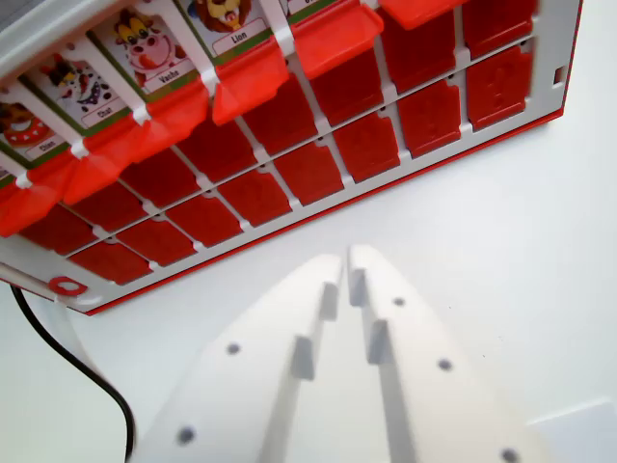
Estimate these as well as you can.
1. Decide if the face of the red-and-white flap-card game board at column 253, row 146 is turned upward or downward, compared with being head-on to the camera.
down
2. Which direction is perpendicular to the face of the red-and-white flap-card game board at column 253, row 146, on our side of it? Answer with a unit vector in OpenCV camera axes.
x=0.17, y=0.74, z=-0.65
